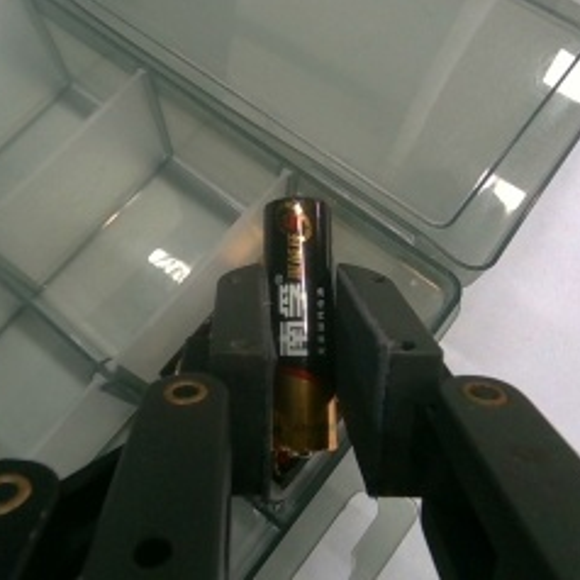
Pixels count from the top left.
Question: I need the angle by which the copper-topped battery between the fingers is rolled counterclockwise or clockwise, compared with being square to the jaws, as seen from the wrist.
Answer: Counterclockwise by 2 degrees.

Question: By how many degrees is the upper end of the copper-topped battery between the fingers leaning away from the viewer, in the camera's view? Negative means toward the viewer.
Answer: 1

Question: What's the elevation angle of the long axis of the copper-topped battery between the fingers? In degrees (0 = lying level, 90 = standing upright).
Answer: 13 degrees.

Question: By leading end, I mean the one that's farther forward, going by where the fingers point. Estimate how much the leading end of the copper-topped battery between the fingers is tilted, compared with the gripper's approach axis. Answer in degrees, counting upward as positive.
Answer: 67

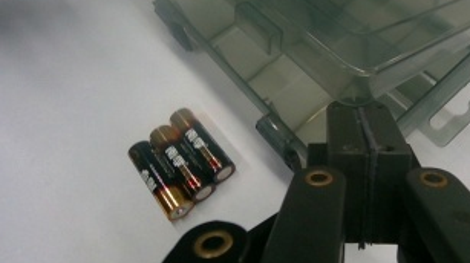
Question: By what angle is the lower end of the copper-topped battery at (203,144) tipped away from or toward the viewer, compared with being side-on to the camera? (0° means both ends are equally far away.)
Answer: Toward the viewer by 33 degrees.

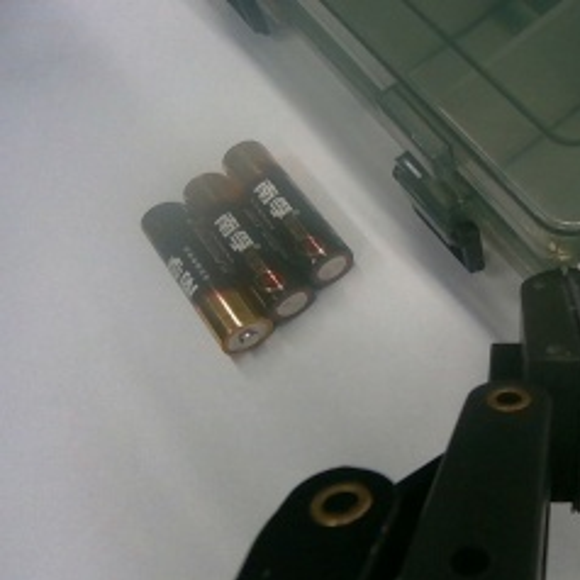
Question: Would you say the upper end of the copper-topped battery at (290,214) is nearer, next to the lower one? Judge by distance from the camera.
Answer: Nope.

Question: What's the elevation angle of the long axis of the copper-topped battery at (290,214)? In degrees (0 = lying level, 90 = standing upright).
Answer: 2 degrees.

